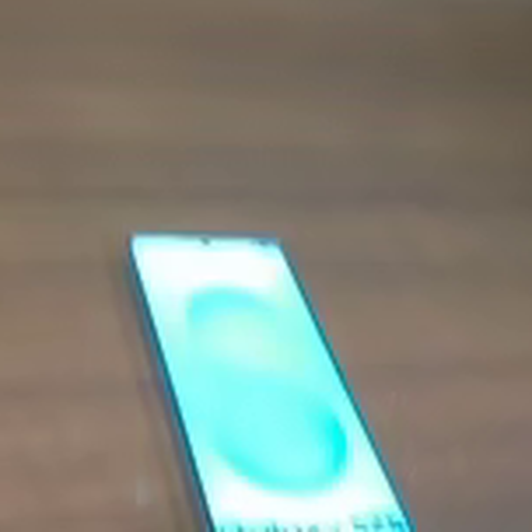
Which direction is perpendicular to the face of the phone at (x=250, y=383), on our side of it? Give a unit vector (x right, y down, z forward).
[0.28, -0.75, -0.61]
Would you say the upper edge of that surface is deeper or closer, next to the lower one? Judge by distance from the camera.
Deeper.
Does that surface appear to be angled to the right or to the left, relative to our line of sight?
Right.
